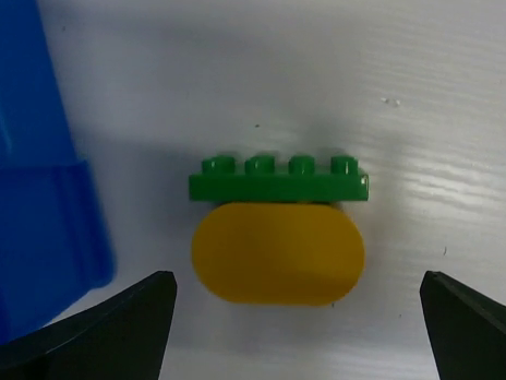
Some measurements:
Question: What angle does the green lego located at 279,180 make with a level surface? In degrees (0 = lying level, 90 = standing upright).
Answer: 2 deg

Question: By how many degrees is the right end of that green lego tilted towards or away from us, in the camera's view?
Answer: towards us by 3 deg

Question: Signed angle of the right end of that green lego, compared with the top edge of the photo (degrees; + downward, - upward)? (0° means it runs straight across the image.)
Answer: 0

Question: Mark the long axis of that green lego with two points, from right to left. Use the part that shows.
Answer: 368,180 and 188,181

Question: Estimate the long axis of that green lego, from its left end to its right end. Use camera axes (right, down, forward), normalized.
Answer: (0.99, -0.01, -0.10)

